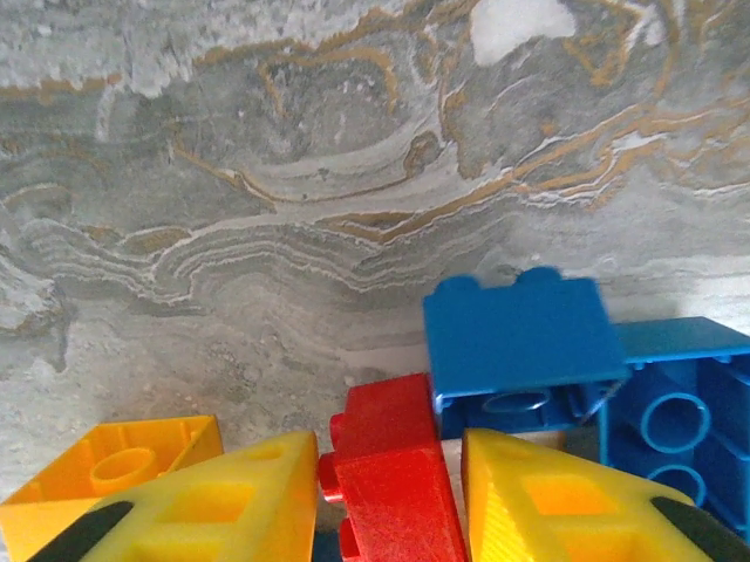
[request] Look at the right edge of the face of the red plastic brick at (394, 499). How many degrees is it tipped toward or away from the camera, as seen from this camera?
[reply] toward by 6 degrees
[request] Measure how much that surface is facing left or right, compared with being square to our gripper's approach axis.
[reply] left by 5 degrees
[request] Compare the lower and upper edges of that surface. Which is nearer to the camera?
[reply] upper
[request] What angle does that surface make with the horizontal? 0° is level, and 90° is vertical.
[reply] 6 degrees
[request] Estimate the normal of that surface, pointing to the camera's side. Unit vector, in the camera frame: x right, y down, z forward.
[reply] [-0.12, 0.27, -0.95]
